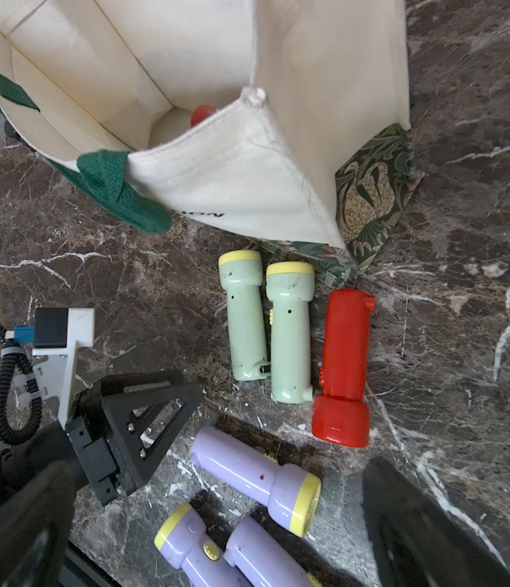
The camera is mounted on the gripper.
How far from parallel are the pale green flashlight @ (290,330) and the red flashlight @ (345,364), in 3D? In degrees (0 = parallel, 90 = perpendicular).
11°

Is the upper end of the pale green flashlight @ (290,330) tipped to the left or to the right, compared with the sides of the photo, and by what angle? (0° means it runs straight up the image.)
1° left

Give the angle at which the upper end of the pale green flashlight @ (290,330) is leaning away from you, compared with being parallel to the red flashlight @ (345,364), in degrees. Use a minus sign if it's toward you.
-9

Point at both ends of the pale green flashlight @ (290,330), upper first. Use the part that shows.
(289,261) and (291,403)

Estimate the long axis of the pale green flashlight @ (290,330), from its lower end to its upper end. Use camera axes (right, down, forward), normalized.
(0.00, -1.00, 0.10)

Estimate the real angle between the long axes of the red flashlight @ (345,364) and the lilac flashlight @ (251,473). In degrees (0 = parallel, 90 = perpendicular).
79°

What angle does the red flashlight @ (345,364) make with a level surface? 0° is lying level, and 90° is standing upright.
5°

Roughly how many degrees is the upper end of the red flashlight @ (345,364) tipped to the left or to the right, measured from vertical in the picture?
3° right

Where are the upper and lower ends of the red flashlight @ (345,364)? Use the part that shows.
(349,289) and (340,445)

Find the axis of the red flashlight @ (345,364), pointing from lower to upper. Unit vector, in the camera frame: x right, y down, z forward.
(0.12, -0.96, 0.24)

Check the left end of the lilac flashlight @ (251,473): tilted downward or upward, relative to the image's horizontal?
up

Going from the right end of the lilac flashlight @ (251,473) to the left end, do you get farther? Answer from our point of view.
yes

